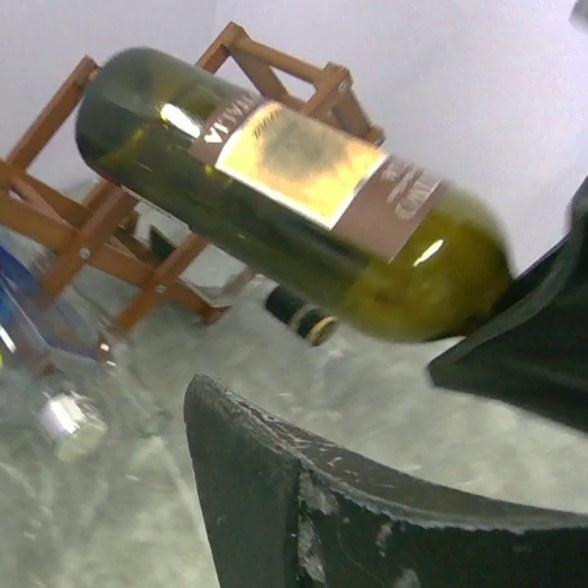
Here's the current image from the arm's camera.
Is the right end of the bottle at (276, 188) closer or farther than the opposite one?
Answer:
Closer
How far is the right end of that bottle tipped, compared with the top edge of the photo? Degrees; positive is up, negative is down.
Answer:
-29
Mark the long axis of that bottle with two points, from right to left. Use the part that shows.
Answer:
(494, 311) and (89, 83)
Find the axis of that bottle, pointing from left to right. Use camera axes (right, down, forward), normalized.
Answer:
x=0.81, y=0.57, z=-0.13
